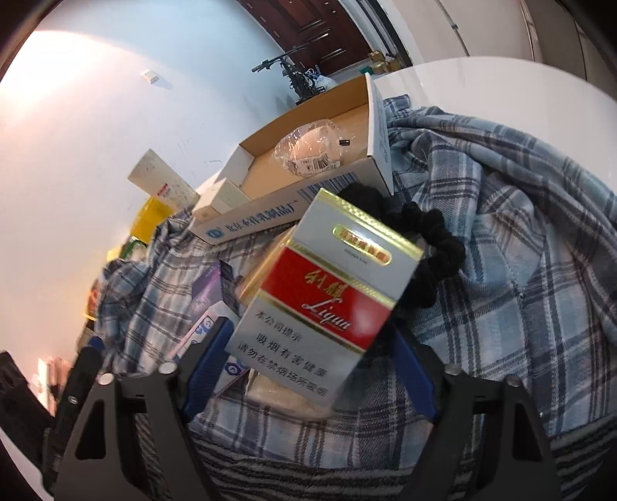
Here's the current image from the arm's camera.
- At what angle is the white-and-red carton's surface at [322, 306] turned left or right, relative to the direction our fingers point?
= 6° left
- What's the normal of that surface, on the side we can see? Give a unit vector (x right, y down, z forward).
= x=-0.09, y=-0.01, z=-1.00
